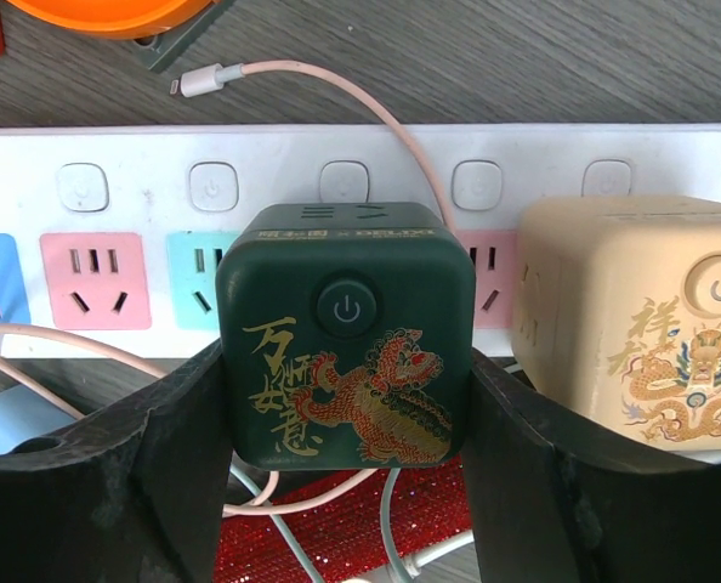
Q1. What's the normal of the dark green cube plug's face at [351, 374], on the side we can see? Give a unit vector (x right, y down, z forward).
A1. (0.01, 0.28, -0.96)

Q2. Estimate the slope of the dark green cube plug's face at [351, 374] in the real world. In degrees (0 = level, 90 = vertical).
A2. 2°

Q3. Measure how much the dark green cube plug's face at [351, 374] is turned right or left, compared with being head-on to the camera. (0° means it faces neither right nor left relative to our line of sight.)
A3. 0°

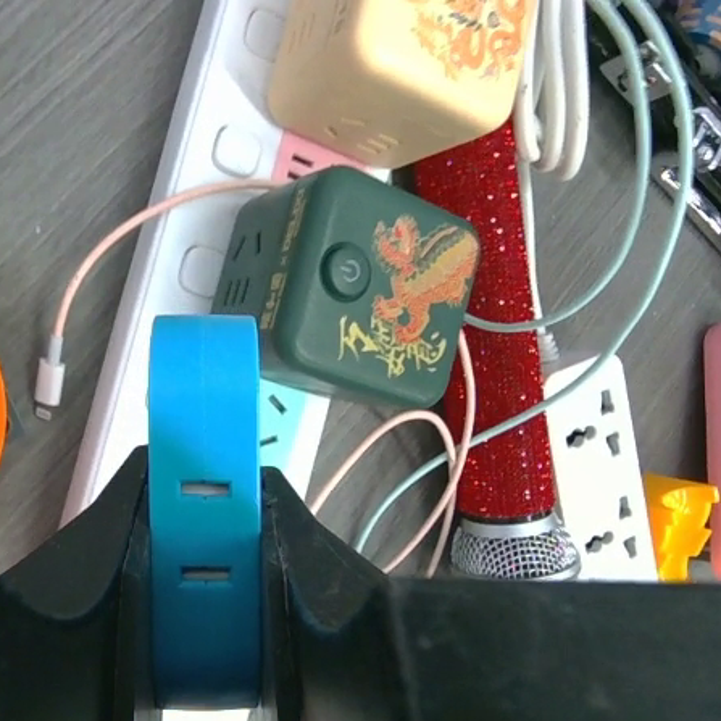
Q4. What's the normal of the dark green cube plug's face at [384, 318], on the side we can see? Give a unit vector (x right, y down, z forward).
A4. (0.54, 0.03, -0.84)

